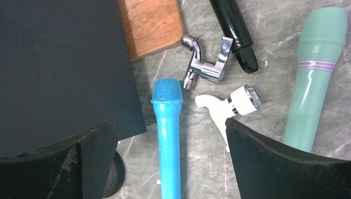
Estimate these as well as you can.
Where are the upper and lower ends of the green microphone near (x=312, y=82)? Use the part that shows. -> (x=332, y=7) and (x=294, y=148)
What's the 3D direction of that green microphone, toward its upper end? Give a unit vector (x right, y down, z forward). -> (0.12, -0.97, -0.20)
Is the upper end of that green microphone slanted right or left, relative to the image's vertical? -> Right
